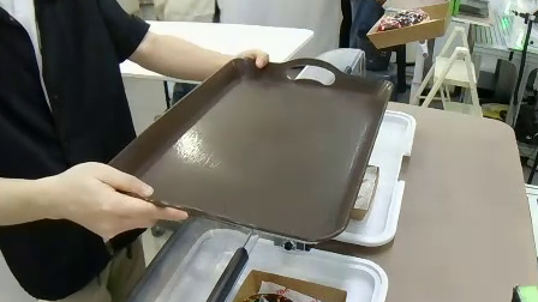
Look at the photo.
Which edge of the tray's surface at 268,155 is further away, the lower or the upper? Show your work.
Normal (right, down, forward): (-0.02, -0.81, -0.59)
Result: The upper edge.

